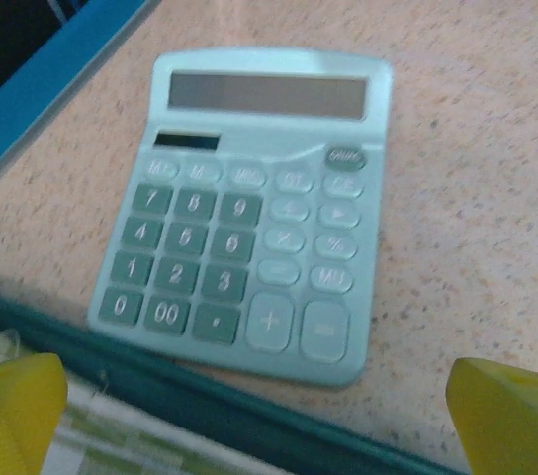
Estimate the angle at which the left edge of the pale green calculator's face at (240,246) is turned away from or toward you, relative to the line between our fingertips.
away from me by 7 degrees
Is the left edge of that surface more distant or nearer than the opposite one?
more distant
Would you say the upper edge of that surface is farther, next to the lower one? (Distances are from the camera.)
yes
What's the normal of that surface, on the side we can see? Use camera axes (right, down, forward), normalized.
(-0.10, -0.35, -0.93)
